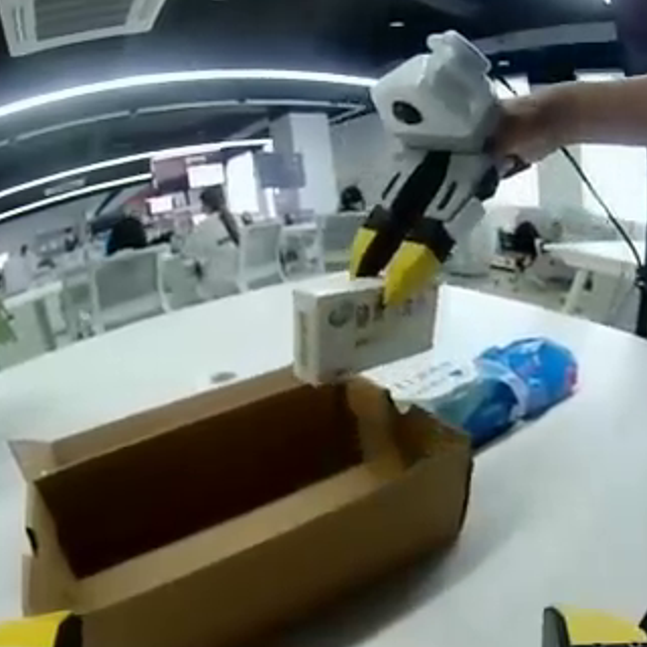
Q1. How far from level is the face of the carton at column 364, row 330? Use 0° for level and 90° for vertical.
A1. 87°.

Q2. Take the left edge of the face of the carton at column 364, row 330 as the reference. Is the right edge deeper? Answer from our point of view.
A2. Yep.

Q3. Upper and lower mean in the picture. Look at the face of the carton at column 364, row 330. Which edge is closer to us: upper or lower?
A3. Upper.

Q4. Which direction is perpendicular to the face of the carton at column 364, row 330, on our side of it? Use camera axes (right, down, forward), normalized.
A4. [0.54, 0.25, -0.80]

